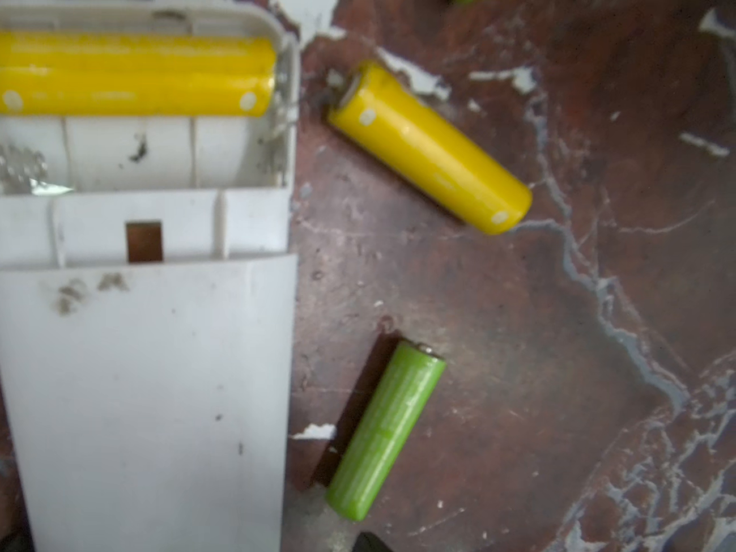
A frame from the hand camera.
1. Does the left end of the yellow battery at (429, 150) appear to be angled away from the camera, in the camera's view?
no
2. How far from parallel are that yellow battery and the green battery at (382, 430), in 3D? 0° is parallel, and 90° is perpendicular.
82°
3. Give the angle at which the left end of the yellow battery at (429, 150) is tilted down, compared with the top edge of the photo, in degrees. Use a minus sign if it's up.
-39
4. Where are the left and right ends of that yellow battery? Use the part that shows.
(347, 83) and (517, 222)
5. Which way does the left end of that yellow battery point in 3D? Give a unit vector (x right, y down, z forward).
(-0.68, -0.46, -0.57)
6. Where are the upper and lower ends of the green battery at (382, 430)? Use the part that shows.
(429, 346) and (337, 512)
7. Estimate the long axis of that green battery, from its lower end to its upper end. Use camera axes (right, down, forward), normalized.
(0.40, -0.91, 0.00)
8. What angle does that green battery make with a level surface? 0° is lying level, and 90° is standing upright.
1°
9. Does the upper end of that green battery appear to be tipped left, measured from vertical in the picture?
no
